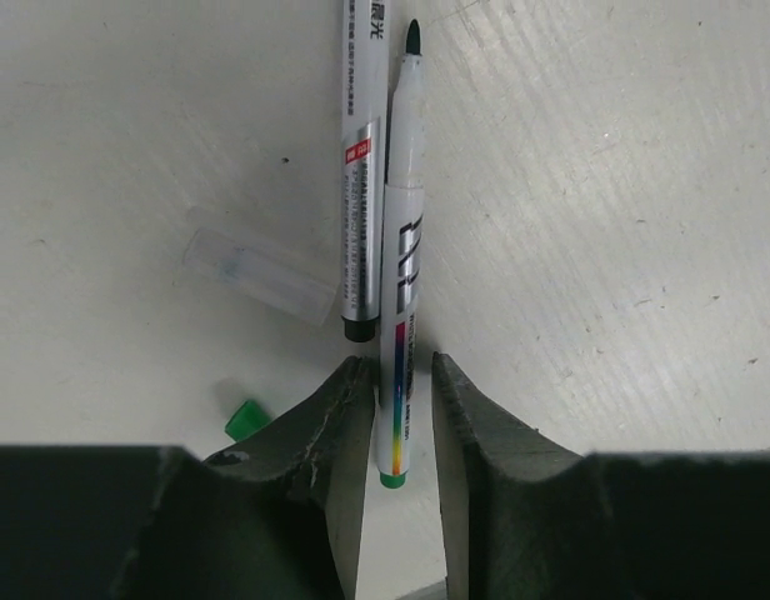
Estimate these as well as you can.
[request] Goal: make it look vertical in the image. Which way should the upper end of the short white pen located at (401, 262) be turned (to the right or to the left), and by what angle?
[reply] turn it 2 deg to the left
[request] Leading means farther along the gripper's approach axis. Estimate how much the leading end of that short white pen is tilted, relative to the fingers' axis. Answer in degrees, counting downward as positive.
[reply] -60
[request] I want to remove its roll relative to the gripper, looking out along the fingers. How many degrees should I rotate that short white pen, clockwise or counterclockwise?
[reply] turn it 2 deg counterclockwise
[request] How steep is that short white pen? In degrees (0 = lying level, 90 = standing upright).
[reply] 6 deg
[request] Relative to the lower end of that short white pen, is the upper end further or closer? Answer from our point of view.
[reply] closer
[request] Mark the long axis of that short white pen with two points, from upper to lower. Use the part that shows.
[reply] (410, 20) and (393, 488)
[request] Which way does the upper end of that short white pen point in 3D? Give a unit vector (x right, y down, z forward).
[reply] [0.03, -0.94, -0.33]
